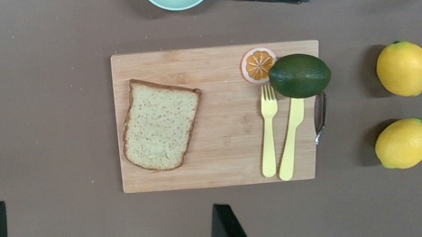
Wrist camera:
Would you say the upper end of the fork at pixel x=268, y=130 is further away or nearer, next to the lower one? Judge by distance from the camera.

Nearer

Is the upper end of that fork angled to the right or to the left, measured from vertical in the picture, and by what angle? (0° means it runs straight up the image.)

0 degrees

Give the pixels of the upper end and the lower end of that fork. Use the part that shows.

x=268, y=85 and x=268, y=177

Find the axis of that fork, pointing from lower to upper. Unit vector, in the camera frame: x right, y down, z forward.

(-0.04, -0.94, -0.34)

